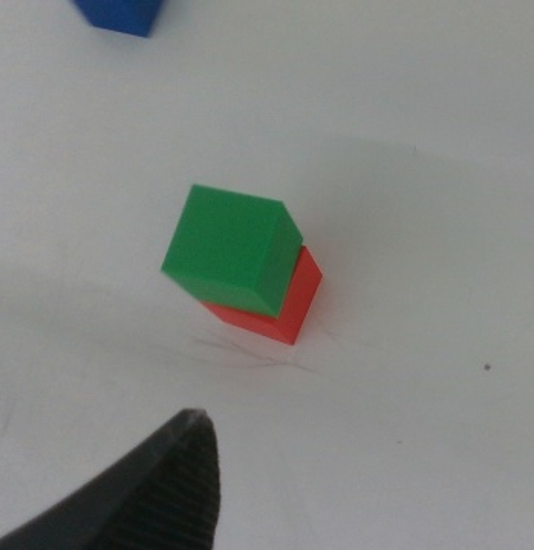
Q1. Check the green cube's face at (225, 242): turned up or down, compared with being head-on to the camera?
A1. Up.

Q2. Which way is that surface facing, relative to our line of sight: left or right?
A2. Left.

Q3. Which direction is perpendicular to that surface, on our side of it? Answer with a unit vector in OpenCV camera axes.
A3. (-0.25, -0.28, -0.93)

